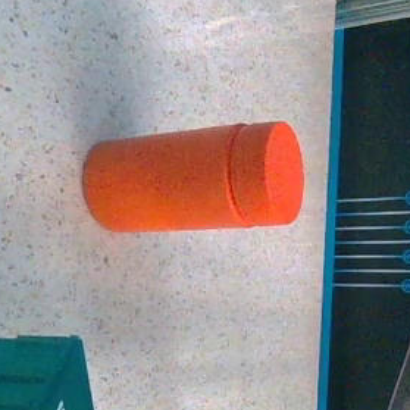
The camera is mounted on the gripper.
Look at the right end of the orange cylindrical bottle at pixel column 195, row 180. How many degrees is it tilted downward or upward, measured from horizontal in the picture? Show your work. Ends: right column 302, row 169; left column 84, row 192
Result: 6 degrees upward
